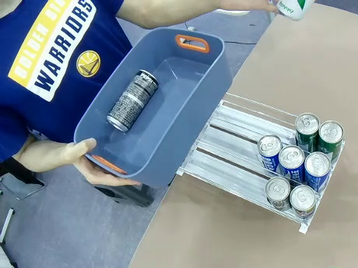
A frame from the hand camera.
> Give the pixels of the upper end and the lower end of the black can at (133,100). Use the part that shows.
(152,74) and (115,127)
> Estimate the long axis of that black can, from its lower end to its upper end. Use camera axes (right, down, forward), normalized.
x=0.53, y=-0.83, z=0.16
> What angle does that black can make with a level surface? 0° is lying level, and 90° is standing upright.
0 degrees
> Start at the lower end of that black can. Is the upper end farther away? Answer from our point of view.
yes
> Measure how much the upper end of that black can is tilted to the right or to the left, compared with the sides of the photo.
to the right by 35 degrees
